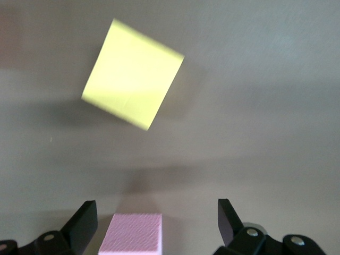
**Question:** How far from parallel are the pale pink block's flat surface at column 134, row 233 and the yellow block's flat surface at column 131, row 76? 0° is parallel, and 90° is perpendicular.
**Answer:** 80 deg

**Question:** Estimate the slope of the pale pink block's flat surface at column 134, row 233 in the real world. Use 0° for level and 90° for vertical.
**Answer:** 82 deg

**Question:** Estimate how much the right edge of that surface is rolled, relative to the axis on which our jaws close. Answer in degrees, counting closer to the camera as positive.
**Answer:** -1

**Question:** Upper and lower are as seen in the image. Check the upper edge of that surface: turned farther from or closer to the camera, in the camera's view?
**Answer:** Farther from the camera

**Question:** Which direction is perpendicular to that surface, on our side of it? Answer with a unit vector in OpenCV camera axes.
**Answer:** [0.00, -1.00, -0.09]

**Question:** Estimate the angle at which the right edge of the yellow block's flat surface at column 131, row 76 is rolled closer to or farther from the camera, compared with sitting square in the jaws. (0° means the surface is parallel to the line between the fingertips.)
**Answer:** Farther from the camera by 1 deg

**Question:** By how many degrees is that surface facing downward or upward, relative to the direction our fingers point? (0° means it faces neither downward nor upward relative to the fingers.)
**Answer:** Downward by 9 deg

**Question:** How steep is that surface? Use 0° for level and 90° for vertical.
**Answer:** 3 deg

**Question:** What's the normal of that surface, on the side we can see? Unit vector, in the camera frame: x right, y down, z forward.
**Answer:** [0.02, 0.27, -0.96]

